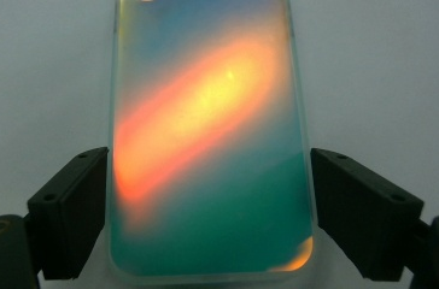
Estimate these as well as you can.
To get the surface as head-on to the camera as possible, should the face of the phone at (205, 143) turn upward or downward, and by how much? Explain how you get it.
Normal (right, down, forward): [0.11, -0.20, -0.97]
Result: turn it downward by 12 degrees
